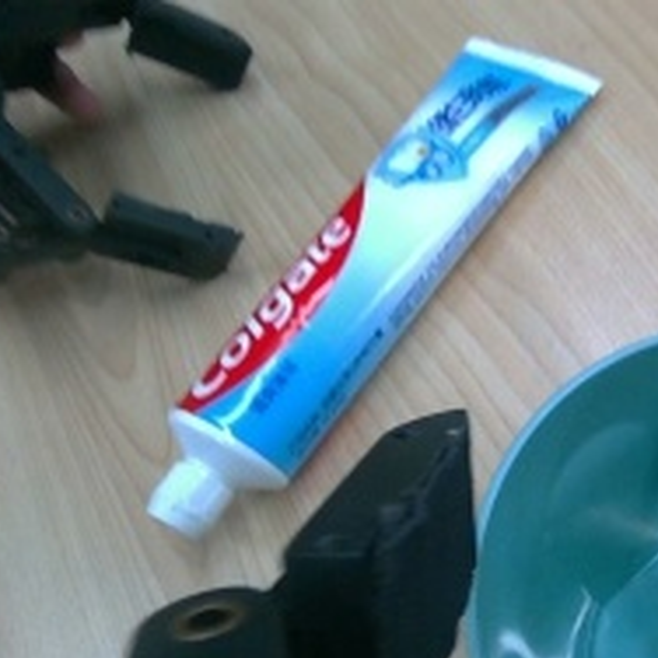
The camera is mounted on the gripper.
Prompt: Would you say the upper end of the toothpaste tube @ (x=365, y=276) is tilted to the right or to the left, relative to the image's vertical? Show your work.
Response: Ends: upper (x=551, y=37); lower (x=171, y=526)
Result: Right.

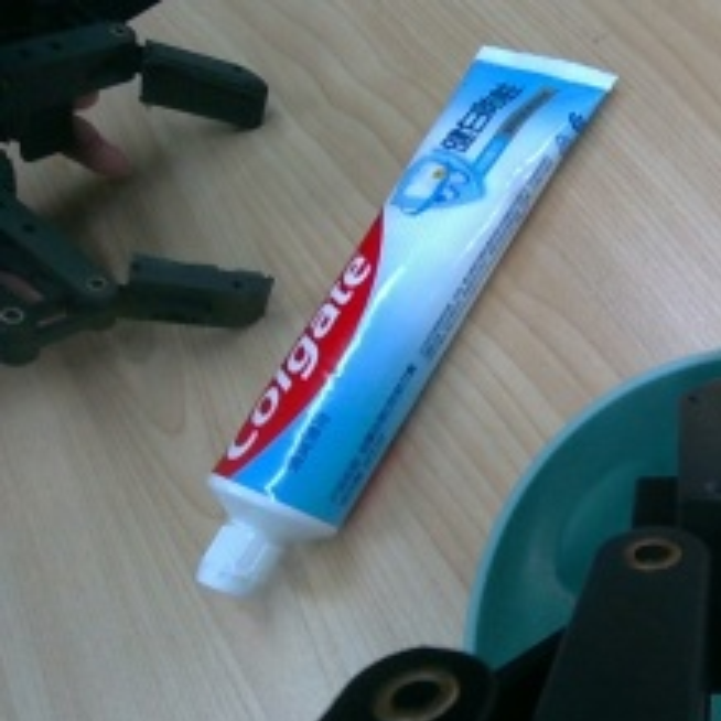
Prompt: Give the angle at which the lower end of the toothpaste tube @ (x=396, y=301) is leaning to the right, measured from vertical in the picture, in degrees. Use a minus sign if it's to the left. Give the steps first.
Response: Ends: lower (x=230, y=593); upper (x=553, y=30)
Result: -30

